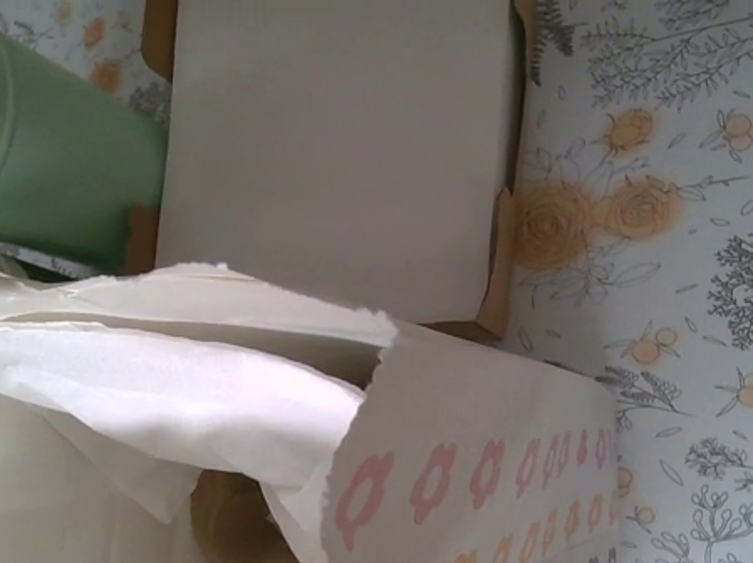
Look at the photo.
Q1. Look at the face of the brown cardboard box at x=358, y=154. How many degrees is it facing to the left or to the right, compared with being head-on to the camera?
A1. 26° to the left

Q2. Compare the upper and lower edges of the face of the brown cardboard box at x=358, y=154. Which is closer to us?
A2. the lower edge

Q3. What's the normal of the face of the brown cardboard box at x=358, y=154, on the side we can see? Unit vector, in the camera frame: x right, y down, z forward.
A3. (-0.38, -0.19, -0.91)

